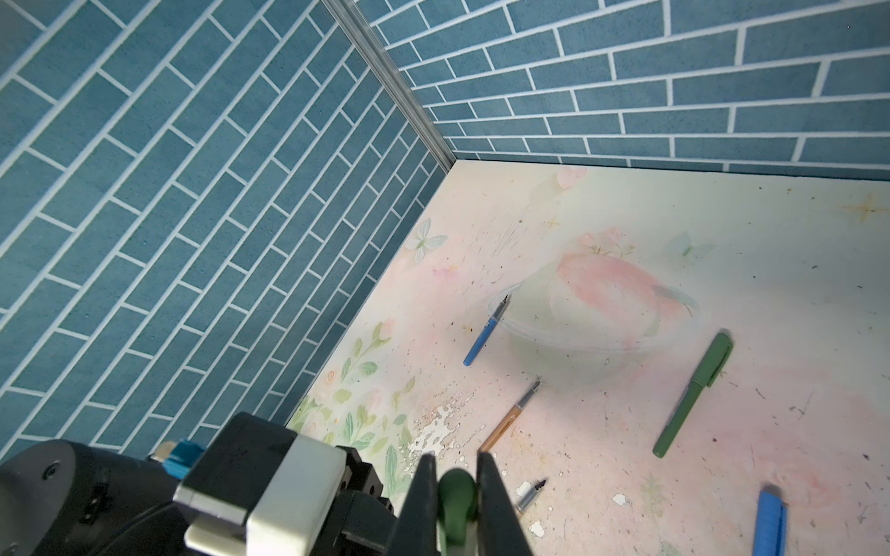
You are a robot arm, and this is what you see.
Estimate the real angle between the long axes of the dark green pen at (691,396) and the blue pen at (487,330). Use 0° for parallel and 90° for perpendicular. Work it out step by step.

Ends: upper (728,334); lower (655,455)
Axis, lower to upper (right, down, forward): [0.57, -0.82, 0.07]
Other ends: upper (509,295); lower (465,365)
Other axis, lower to upper: [0.57, -0.80, 0.16]
Result: 5°

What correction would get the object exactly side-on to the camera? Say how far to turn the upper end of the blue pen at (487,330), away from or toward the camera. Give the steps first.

Ends: upper (509,295); lower (465,365)
Axis, lower to upper (right, down, forward): [0.57, -0.80, 0.16]
Result: turn it 6° toward the camera

